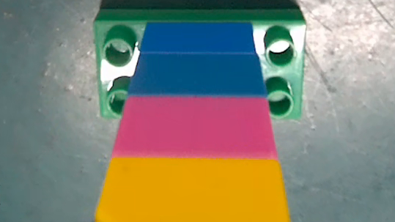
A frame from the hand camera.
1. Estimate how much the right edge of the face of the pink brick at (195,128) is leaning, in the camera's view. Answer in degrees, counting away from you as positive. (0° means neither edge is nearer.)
-3
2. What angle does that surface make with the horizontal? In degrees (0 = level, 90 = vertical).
86°.
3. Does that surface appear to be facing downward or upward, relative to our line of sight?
Upward.
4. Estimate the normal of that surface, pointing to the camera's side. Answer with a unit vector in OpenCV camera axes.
[-0.03, -0.79, -0.61]
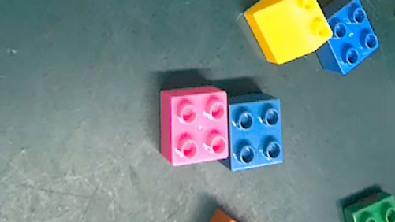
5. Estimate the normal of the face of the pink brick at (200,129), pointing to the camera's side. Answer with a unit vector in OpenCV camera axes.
[0.30, 0.21, -0.93]
